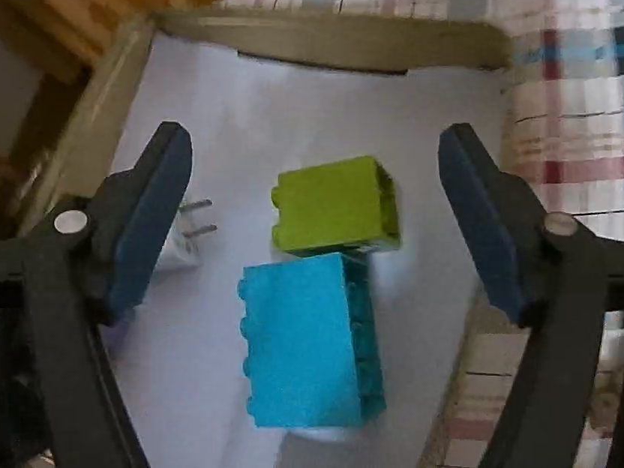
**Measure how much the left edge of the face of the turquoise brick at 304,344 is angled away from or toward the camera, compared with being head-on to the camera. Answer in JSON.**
{"direction": "away", "degrees": 23}

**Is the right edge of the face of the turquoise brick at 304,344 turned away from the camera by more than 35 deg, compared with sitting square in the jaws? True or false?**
false

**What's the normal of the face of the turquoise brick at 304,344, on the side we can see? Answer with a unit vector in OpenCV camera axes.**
[-0.38, -0.18, -0.91]

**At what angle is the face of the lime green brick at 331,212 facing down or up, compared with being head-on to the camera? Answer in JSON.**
{"direction": "up", "degrees": 13}

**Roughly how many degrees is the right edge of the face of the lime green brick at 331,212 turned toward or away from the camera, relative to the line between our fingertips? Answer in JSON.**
{"direction": "toward", "degrees": 23}

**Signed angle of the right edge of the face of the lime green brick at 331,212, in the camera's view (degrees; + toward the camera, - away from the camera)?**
21

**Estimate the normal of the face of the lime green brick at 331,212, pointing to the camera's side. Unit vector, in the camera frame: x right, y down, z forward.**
[-0.38, -0.17, -0.91]

